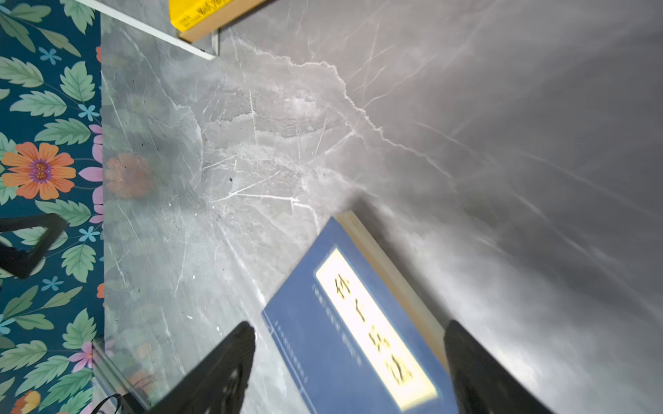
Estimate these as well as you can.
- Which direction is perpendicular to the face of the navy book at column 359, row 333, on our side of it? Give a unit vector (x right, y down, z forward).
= (-0.62, 0.12, -0.77)
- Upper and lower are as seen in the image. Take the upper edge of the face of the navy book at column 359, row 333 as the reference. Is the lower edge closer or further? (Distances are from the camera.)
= Further.
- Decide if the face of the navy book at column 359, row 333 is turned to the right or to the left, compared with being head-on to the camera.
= To the left.
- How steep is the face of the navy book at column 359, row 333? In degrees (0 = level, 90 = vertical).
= 6 degrees.
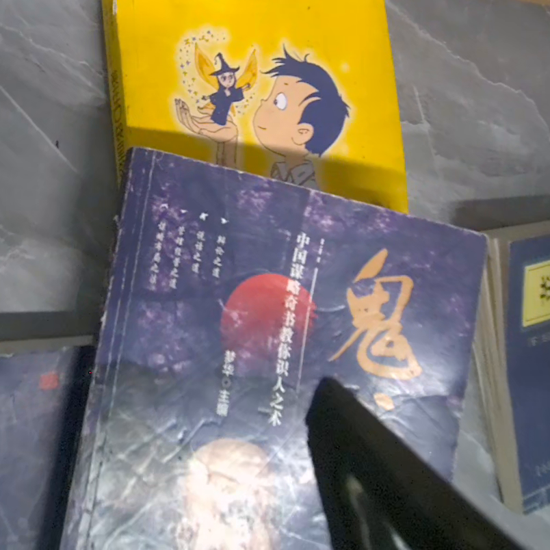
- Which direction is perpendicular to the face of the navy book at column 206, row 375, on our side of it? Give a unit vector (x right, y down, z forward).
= (0.51, 0.09, -0.86)
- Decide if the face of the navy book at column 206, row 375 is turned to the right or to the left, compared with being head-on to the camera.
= To the right.
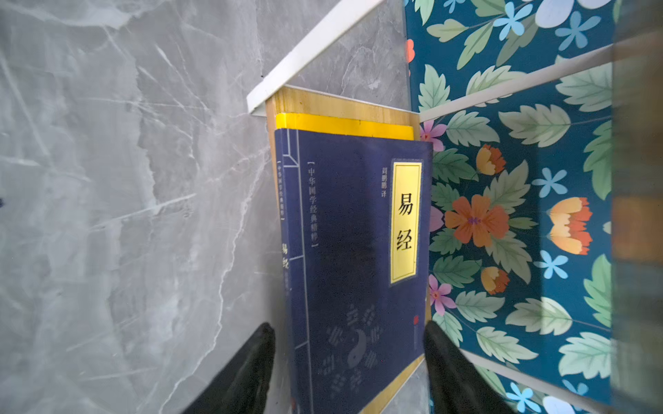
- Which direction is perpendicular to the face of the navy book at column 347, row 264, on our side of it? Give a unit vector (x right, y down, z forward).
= (0.58, 0.06, -0.81)
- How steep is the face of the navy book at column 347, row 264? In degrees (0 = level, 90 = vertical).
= 5 degrees.
